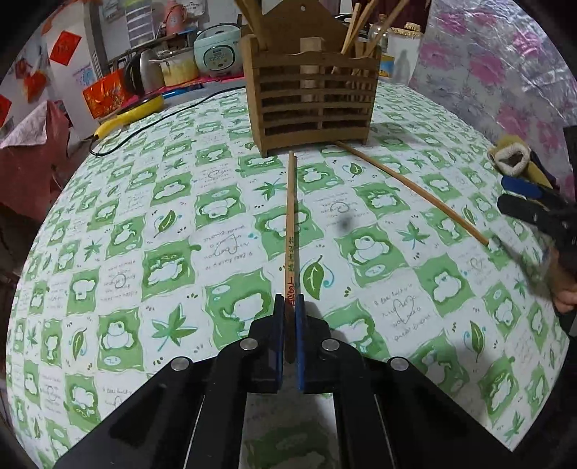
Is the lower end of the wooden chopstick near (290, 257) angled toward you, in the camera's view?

yes

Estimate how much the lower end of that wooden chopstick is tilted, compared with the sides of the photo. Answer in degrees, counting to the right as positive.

0

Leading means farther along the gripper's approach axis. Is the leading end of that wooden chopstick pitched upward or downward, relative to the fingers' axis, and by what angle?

up by 37 degrees

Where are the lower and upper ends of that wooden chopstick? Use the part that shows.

(289, 363) and (291, 150)

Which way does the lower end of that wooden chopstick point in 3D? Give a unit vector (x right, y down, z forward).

[-0.01, 0.76, -0.65]

